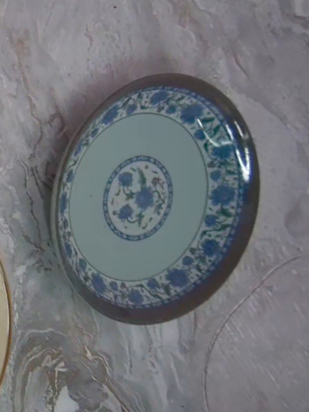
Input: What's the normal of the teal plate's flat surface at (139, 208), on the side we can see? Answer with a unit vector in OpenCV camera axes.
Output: x=0.77, y=0.11, z=-0.63
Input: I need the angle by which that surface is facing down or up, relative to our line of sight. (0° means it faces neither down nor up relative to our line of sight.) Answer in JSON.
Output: {"direction": "down", "degrees": 10}
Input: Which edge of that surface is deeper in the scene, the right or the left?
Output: right
